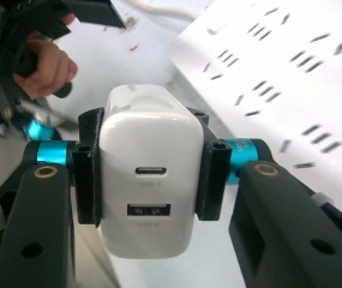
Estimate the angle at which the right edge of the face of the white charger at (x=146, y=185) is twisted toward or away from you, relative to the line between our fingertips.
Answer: 1 degree toward
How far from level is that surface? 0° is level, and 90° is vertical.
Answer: 60 degrees
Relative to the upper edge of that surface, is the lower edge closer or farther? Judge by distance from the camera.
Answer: farther
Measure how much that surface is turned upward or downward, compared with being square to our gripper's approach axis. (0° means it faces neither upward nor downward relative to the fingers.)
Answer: 2 degrees down
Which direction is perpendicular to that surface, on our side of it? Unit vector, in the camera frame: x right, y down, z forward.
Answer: x=0.16, y=0.34, z=-0.93
